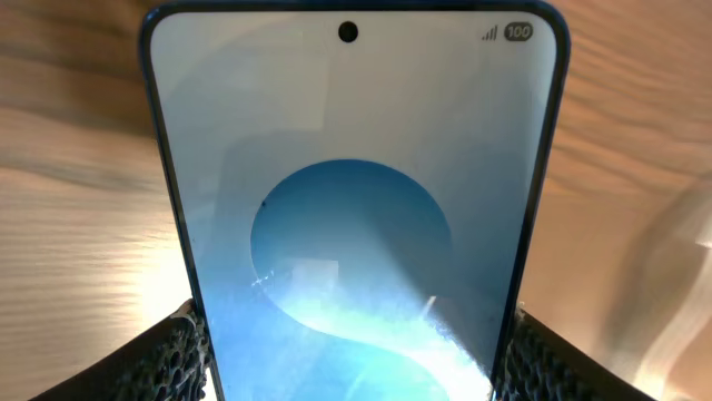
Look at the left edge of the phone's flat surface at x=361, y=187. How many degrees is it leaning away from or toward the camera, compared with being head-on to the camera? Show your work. Normal (right, down, forward): (-0.04, 0.39, -0.92)
Result: 2 degrees away from the camera
